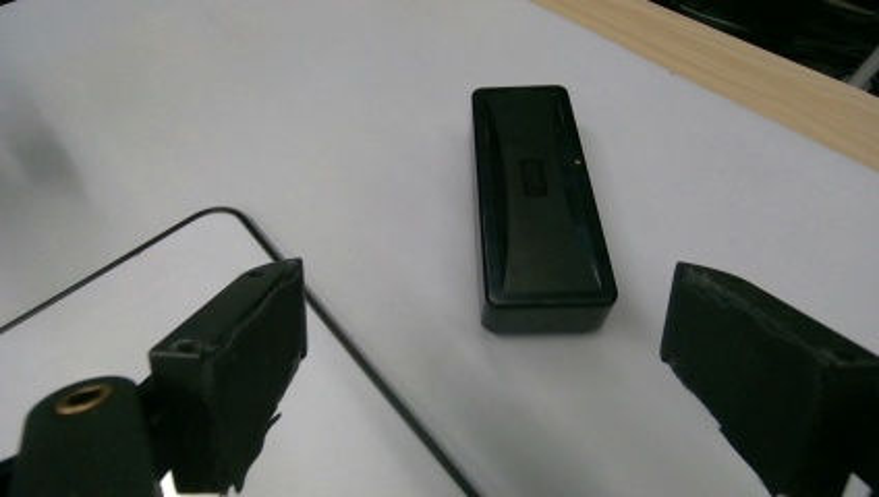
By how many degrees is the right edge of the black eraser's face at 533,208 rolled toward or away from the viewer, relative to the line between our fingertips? toward by 4°
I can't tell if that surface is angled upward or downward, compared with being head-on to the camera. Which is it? up
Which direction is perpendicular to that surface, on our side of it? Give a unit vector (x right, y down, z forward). (-0.05, -0.52, -0.85)
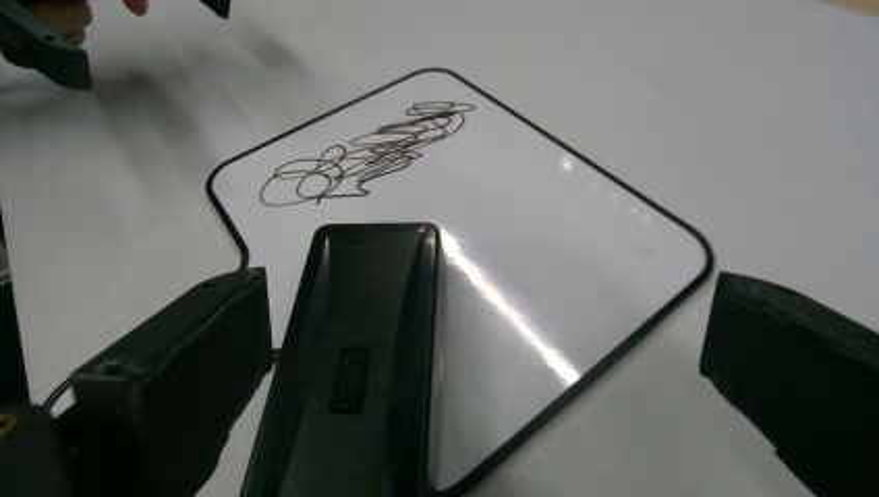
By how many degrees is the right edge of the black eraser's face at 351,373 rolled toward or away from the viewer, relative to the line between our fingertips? toward by 5°
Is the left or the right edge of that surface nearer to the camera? right
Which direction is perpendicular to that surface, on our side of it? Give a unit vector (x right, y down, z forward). (-0.08, -0.62, -0.78)
